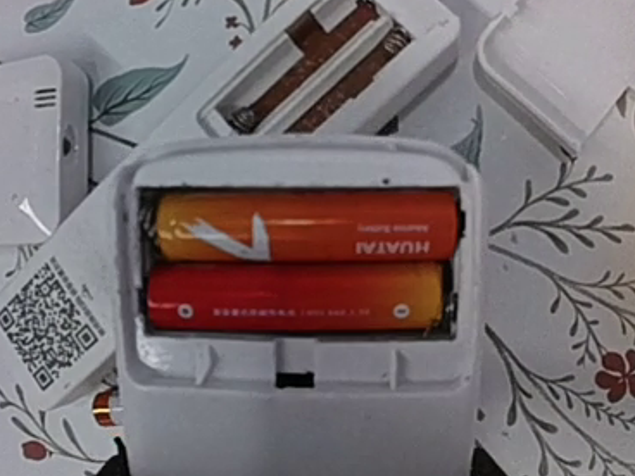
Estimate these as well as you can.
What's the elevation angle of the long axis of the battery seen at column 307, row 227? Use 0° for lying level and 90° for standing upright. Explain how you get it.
Ends: right column 459, row 224; left column 154, row 228
Axis, left to right (right, down, forward): (1.00, -0.01, -0.05)
Up: (-0.19, 0.00, -0.98)
Result: 8 degrees.

